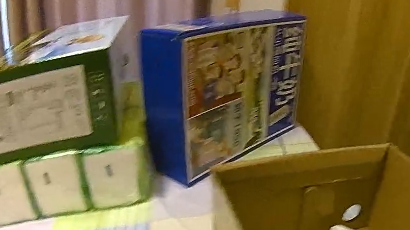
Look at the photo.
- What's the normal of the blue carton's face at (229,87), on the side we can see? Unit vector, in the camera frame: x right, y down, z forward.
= x=0.69, y=0.25, z=-0.67
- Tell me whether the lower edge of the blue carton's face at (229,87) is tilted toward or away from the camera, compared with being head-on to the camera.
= Away.
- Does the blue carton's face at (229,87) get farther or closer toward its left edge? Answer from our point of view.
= Closer.
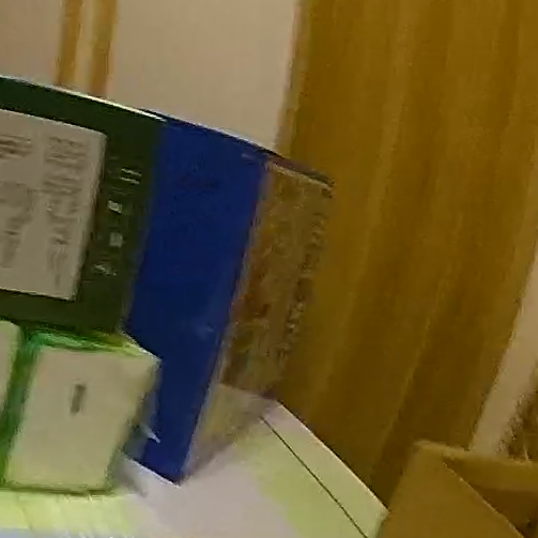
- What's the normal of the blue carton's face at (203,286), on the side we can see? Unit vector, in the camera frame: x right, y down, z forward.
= x=-0.16, y=0.08, z=-0.98
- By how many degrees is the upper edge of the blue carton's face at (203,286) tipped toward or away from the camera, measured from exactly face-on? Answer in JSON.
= {"direction": "toward", "degrees": 6}
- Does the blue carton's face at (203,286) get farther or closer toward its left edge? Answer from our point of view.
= Farther.
